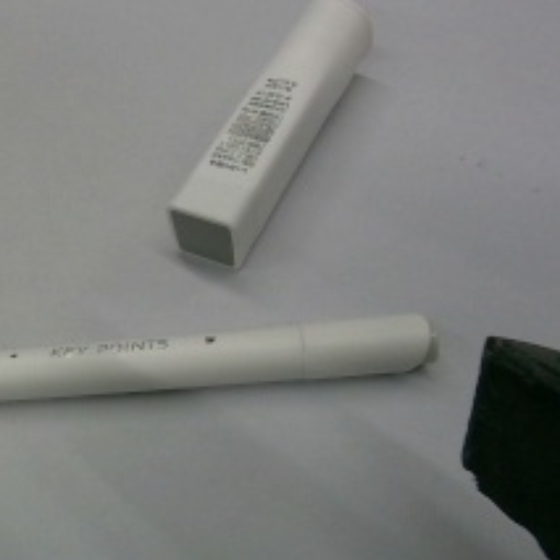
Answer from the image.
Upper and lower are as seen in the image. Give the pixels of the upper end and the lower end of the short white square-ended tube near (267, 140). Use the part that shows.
(361, 4) and (187, 254)

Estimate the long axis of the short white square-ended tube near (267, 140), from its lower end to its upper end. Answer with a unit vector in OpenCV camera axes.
x=0.44, y=-0.75, z=0.49

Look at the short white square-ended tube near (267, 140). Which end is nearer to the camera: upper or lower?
The lower end

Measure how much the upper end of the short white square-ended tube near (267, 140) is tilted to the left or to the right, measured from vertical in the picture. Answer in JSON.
{"direction": "right", "degrees": 35}

